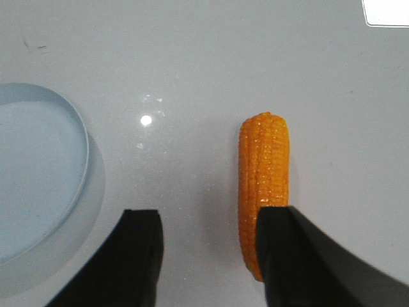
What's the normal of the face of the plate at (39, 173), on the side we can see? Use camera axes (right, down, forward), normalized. (-0.04, -0.39, -0.92)
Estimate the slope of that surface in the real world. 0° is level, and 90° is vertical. 0 degrees
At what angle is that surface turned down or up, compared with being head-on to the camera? 23 degrees up
